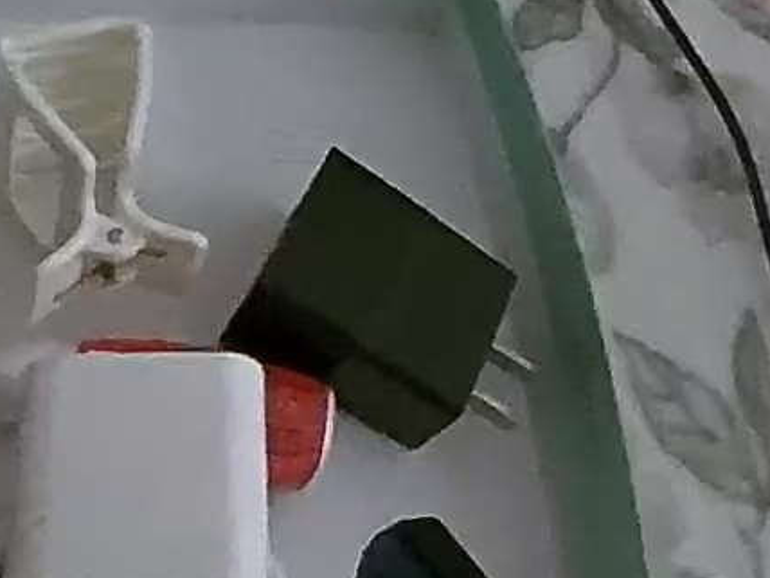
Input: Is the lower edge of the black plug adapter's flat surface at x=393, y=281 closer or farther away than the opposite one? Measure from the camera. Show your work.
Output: Normal (right, down, forward): x=0.40, y=-0.37, z=-0.84
Result: Closer
